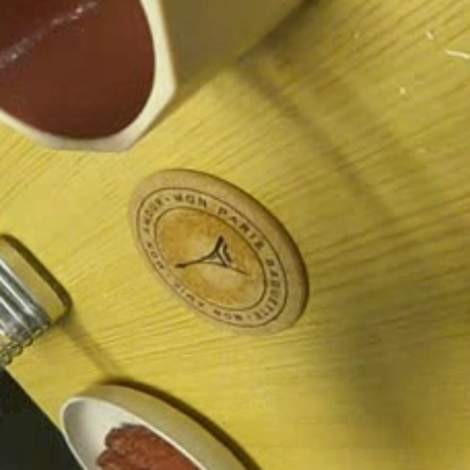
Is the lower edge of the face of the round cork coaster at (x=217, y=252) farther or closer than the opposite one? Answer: farther
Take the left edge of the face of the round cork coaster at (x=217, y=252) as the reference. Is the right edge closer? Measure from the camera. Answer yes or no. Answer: yes
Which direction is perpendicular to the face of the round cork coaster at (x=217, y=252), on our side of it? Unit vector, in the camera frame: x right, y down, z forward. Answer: (-0.57, 0.55, -0.60)
